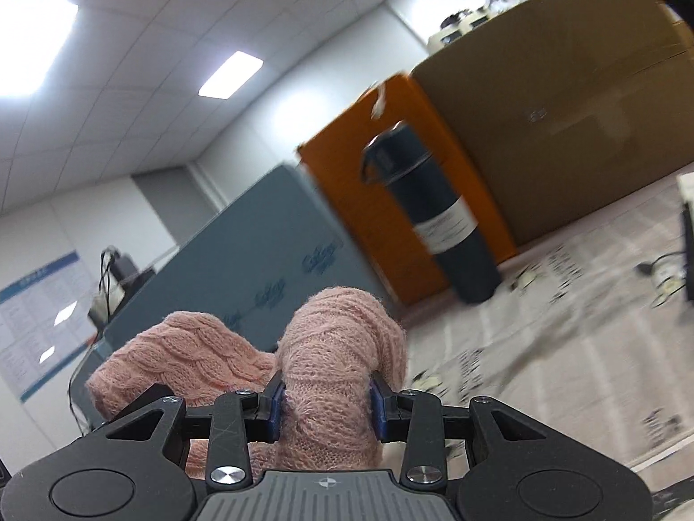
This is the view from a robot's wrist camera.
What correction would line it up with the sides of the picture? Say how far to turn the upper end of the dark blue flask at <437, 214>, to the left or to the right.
turn it right by 33 degrees
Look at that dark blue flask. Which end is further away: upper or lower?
lower
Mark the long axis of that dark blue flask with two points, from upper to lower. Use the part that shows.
<380, 133> and <486, 300>
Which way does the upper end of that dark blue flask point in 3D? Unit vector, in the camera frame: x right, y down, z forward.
x=-0.58, y=-0.81, z=-0.10
